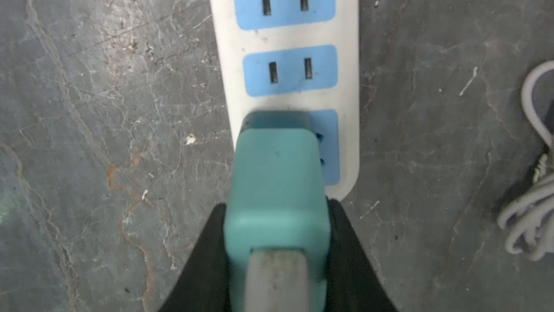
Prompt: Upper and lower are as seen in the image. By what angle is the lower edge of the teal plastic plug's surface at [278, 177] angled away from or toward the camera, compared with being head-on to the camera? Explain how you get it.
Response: Normal (right, down, forward): x=0.03, y=-0.70, z=-0.71
Result: toward the camera by 41 degrees

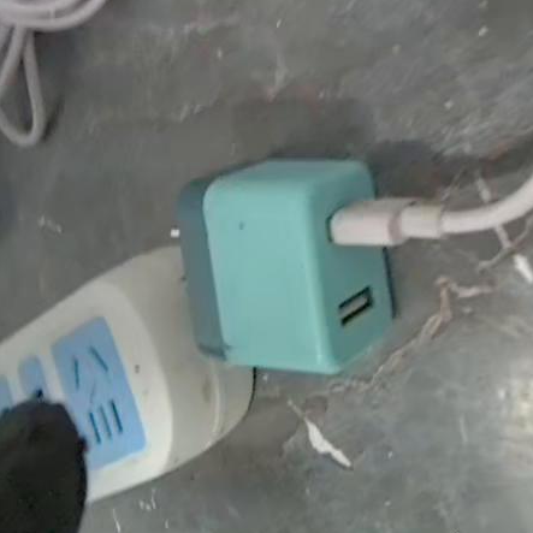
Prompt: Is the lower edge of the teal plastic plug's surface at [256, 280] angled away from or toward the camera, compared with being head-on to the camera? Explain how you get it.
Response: Normal (right, down, forward): x=-0.67, y=0.32, z=-0.67
Result: away from the camera

